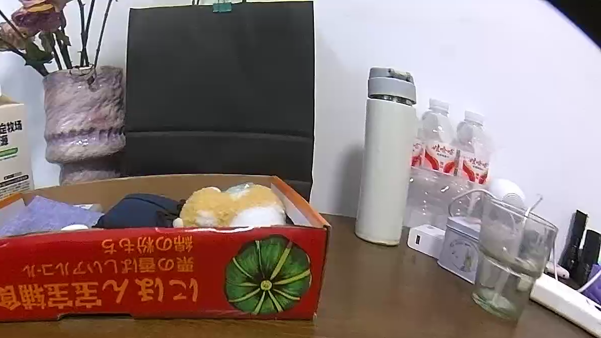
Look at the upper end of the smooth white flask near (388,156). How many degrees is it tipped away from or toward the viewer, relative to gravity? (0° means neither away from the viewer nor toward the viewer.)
1° away from the viewer
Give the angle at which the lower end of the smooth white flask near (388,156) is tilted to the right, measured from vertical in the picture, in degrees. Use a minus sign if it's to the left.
-6
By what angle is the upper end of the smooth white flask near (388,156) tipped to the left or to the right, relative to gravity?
0°
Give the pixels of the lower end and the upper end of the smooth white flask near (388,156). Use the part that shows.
(375,244) and (393,68)
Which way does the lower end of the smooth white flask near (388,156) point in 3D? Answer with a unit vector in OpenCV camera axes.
x=-0.09, y=0.99, z=0.09
